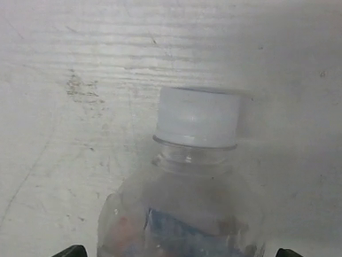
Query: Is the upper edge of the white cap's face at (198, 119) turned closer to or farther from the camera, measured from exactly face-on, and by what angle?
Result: 7° closer to the camera.
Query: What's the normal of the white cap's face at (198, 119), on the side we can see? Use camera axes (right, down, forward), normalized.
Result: [-0.17, 0.15, -0.97]
